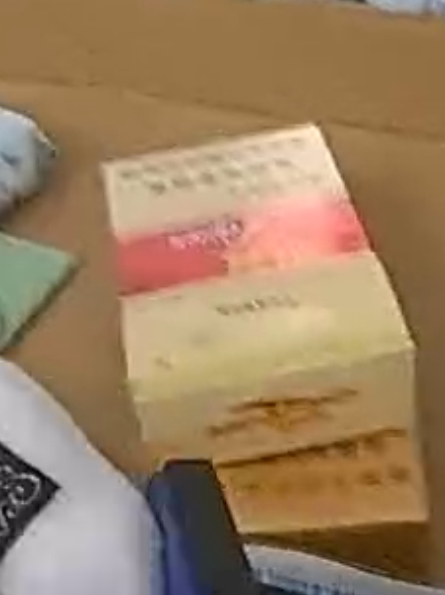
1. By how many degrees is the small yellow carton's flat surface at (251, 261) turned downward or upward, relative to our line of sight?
53° up
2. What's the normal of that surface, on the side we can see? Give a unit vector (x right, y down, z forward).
x=-0.14, y=-0.78, z=-0.61
